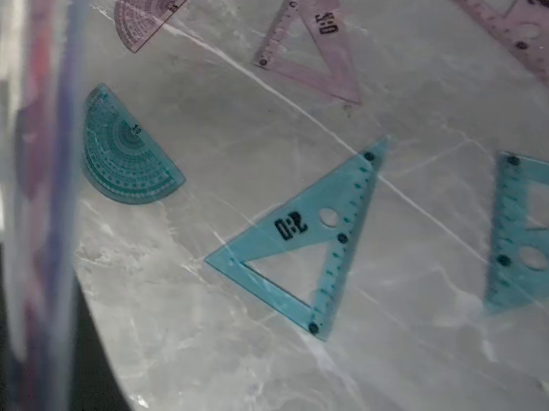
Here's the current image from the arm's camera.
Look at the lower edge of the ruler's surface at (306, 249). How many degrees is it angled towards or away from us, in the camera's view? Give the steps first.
Normal (right, down, forward): (-0.02, -0.17, -0.99)
Result: 6 degrees towards us.
